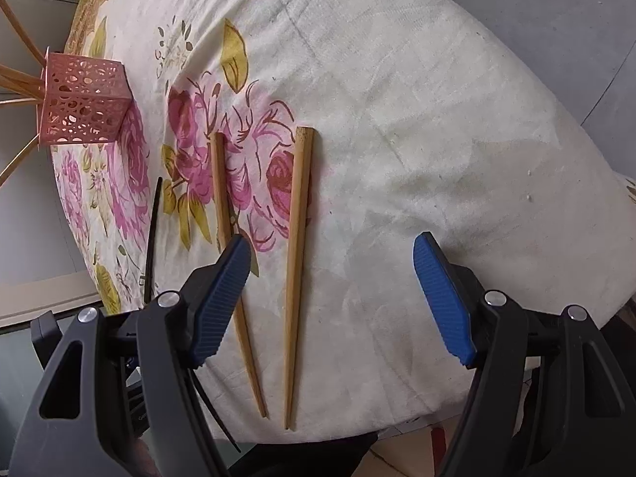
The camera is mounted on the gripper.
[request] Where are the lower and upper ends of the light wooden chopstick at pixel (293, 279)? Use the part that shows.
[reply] (288, 428) and (305, 127)
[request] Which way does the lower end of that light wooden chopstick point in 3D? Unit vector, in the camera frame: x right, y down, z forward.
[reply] x=-0.08, y=0.93, z=0.36
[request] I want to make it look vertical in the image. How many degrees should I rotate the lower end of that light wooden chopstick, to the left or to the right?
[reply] Turn it to the right by 3 degrees.
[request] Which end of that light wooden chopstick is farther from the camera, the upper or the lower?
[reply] The lower end.
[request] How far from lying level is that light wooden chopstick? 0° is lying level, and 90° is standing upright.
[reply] 0 degrees.
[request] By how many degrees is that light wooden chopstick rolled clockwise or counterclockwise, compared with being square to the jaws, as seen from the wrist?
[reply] Clockwise by 5 degrees.
